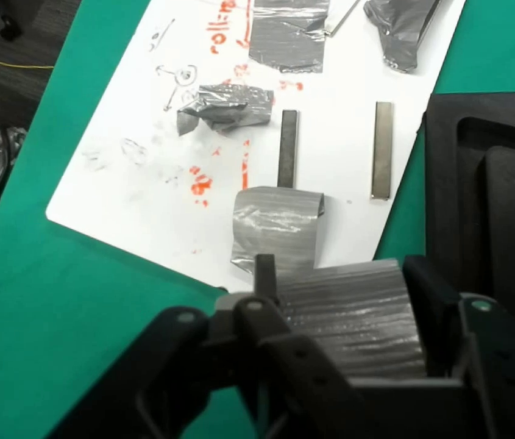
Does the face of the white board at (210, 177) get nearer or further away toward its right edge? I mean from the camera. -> Nearer
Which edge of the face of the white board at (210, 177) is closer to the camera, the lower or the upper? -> Lower
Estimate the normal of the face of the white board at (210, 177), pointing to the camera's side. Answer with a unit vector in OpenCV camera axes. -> x=-0.21, y=-0.24, z=-0.95
